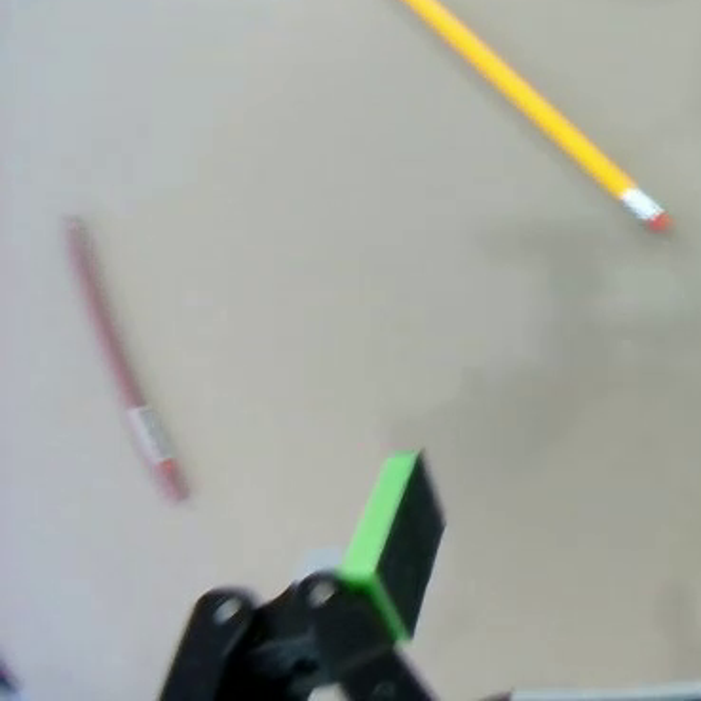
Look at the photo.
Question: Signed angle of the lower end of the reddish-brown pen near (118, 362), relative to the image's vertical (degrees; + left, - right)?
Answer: -21

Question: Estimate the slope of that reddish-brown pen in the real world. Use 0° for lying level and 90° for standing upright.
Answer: 0°.

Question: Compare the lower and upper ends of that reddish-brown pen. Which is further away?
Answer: Upper.

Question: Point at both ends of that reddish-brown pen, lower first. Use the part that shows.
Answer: (180, 500) and (70, 219)

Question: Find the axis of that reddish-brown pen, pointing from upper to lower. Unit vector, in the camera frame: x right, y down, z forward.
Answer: (0.44, 0.89, -0.09)

